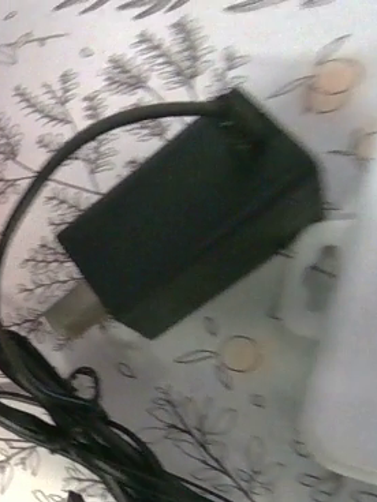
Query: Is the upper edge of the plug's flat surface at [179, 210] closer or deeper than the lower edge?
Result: Deeper.
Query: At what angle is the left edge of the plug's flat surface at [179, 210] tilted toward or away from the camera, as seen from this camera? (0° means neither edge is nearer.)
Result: Away by 12 degrees.
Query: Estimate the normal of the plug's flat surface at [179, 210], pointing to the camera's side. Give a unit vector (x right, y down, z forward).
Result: (-0.17, -0.27, -0.95)
